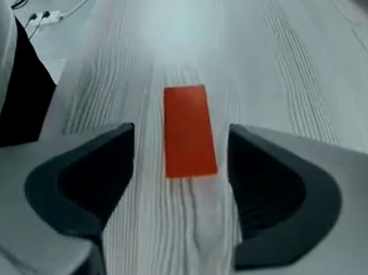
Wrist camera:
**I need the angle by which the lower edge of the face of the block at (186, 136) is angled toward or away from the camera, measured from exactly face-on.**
10° toward.

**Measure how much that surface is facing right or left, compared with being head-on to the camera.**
4° left.

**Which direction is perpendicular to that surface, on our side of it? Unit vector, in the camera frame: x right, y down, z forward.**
x=-0.08, y=-0.17, z=-0.98

